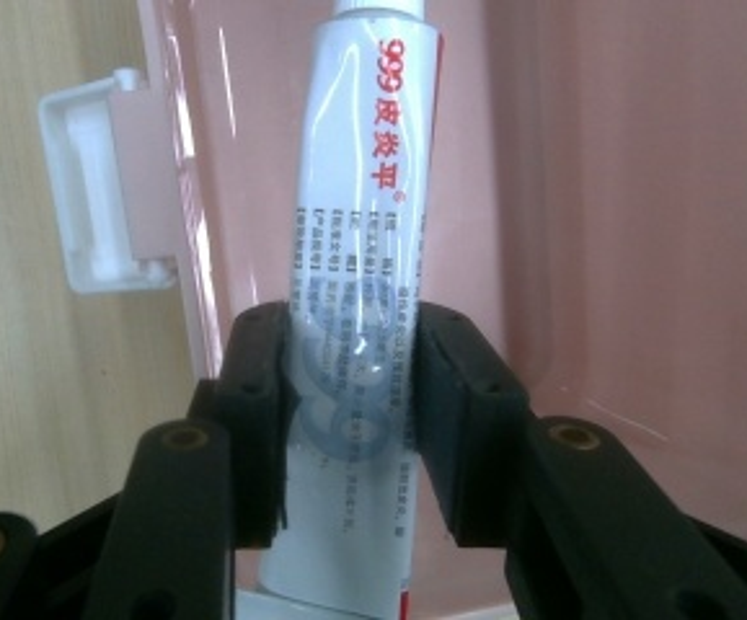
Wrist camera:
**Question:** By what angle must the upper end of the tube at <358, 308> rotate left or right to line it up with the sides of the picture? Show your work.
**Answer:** Ends: upper <367, 1>; lower <349, 613>
Result: Turn it left by 2°.

